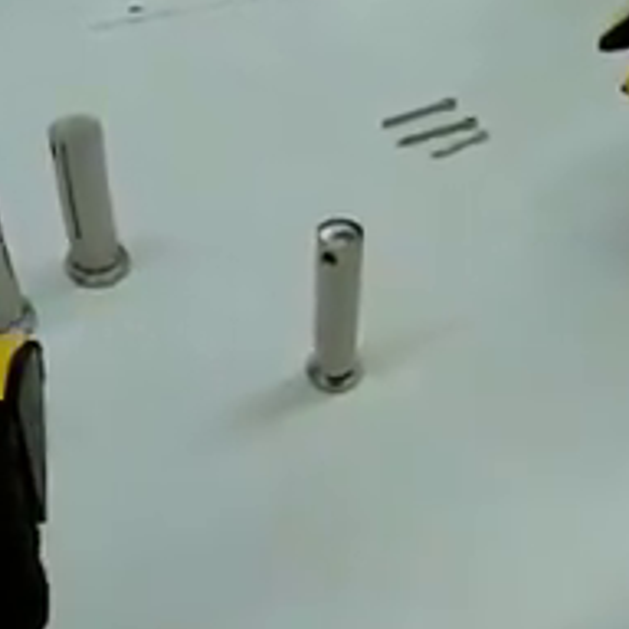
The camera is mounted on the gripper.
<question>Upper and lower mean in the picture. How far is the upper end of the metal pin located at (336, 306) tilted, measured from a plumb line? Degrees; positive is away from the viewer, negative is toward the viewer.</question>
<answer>0</answer>
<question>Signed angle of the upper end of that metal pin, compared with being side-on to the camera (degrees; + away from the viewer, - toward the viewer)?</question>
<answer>-45</answer>
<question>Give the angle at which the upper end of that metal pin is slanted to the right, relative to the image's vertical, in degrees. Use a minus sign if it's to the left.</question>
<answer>2</answer>
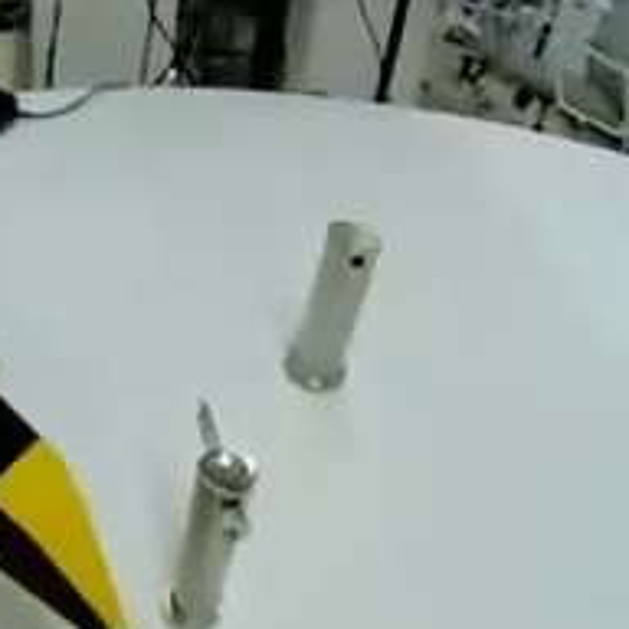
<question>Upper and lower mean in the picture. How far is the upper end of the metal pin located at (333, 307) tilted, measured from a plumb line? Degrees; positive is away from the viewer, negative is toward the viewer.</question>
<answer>0</answer>
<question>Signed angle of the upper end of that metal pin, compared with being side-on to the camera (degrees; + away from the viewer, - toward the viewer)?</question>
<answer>-34</answer>
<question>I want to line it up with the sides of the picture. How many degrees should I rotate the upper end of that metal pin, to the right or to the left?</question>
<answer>Turn it 17° to the left.</answer>
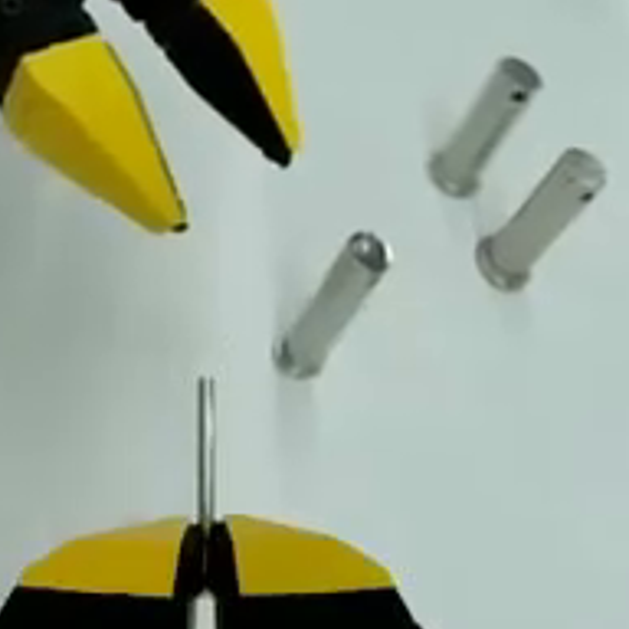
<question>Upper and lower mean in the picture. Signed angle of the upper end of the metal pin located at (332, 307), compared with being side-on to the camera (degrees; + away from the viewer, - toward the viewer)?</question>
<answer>-54</answer>
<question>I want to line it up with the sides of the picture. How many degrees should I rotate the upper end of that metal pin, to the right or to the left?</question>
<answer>Turn it 33° to the left.</answer>
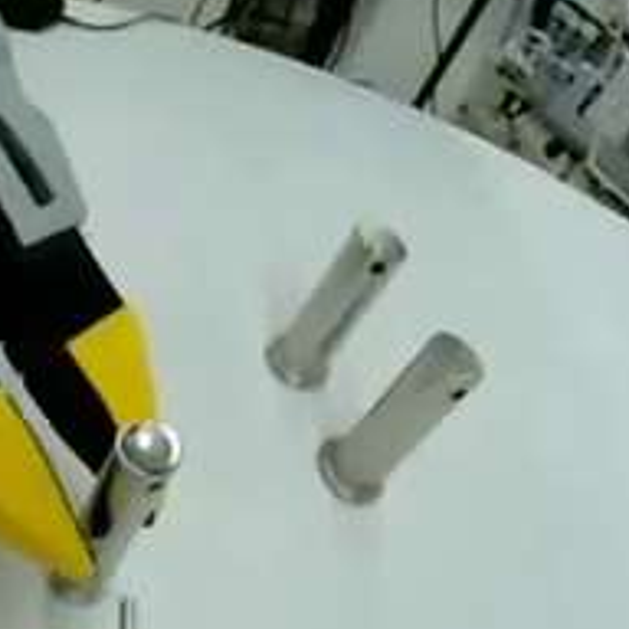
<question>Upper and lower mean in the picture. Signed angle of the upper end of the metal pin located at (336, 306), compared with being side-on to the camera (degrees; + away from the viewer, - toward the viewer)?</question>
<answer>-33</answer>
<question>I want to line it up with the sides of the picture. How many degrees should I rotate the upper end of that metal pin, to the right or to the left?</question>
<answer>Turn it 35° to the left.</answer>
